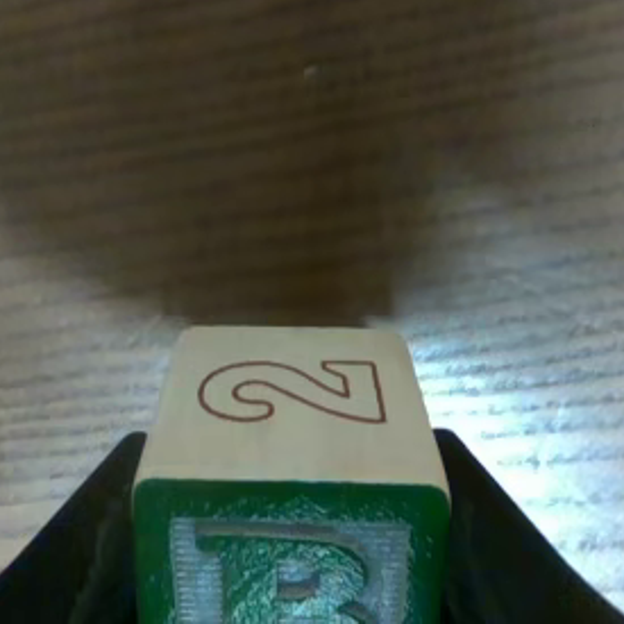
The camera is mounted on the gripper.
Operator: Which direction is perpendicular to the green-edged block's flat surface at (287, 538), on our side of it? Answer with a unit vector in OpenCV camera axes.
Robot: x=0.04, y=0.38, z=-0.92
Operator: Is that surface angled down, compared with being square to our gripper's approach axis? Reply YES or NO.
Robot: NO
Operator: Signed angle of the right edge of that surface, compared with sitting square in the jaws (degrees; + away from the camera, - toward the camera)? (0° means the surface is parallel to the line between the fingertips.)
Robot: -1
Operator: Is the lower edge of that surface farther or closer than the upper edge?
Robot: Farther.
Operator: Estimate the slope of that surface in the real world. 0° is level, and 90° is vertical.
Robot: 4°.
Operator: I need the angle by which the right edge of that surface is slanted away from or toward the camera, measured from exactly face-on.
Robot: 0°.
